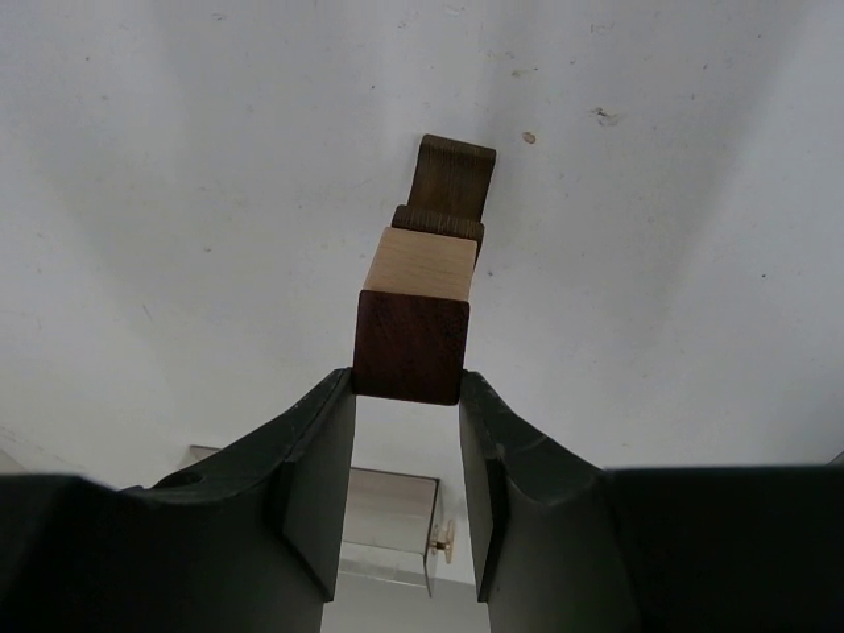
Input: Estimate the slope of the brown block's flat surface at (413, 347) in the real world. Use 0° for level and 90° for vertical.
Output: 39 degrees
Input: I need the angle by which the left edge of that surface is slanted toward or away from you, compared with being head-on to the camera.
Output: Away by 4 degrees
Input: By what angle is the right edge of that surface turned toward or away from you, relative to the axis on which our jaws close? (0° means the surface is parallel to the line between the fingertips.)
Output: Toward by 2 degrees
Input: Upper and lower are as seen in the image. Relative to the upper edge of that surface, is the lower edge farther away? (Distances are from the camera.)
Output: Yes
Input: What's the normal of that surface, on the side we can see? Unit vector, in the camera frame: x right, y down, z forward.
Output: (-0.05, 0.14, -0.99)
